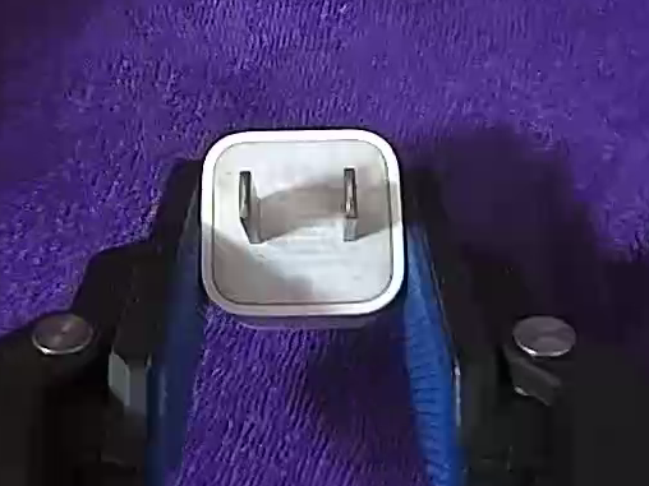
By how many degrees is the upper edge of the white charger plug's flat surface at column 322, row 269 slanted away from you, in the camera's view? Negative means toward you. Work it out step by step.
Normal (right, down, forward): (0.06, -0.09, -0.99)
Result: 3
